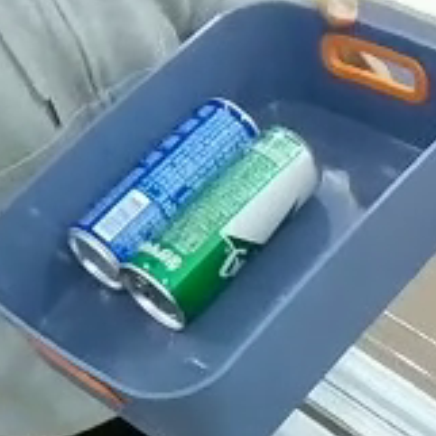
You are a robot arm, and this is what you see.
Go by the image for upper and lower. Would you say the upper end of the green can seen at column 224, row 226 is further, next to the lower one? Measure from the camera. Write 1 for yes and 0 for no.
1

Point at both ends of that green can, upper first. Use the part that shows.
column 306, row 143 and column 145, row 311

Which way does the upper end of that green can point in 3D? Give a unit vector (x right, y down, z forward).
x=0.63, y=-0.67, z=0.39

